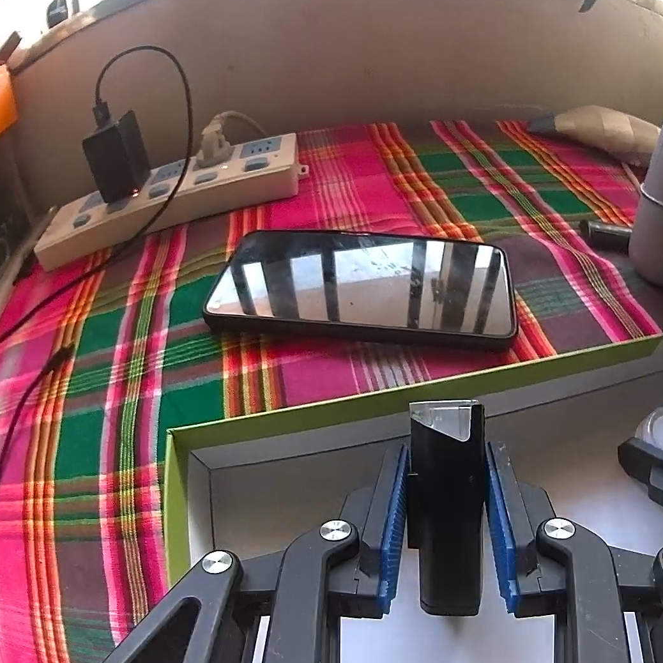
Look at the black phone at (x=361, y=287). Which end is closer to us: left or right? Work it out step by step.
Ends: right (x=519, y=299); left (x=204, y=281)
Axis, left to right (right, down, forward): (0.97, 0.07, -0.21)
Result: right

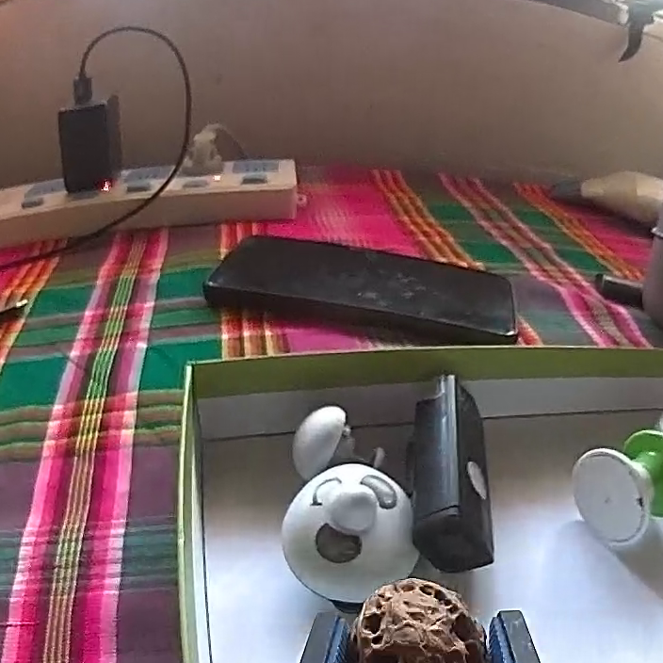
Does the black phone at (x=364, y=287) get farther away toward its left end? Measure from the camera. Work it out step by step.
Ends: left (x=206, y=264); right (x=520, y=320)
Axis, right to left (right, down, forward): (-0.97, -0.18, 0.18)
Result: yes

